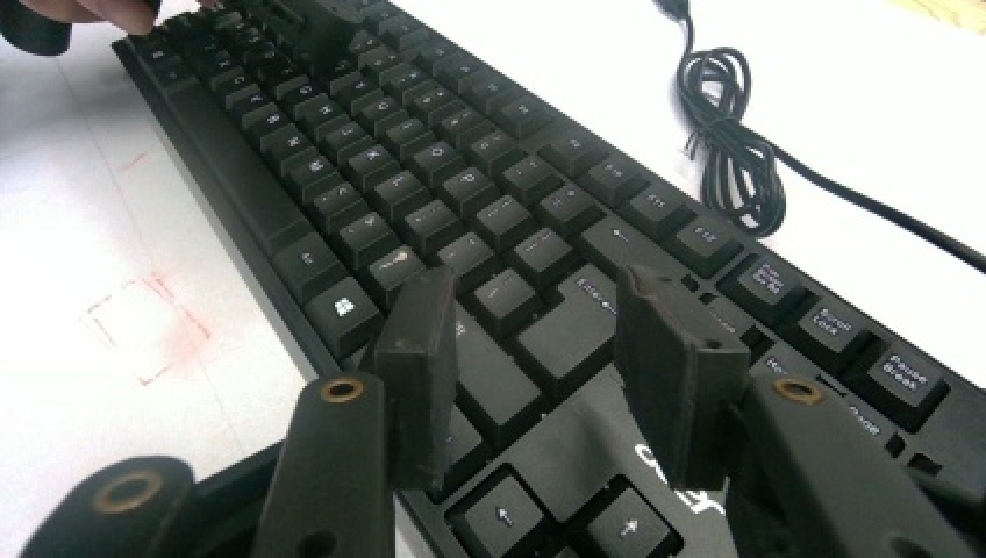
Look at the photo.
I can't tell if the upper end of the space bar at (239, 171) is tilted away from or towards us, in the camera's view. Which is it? away from us
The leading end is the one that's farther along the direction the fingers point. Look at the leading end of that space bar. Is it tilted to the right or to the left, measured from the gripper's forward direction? to the left
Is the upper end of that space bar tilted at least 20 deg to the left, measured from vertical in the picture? yes
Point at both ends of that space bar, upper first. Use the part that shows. (181, 90) and (290, 243)
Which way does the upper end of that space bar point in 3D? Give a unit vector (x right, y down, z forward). (-0.61, -0.61, 0.50)
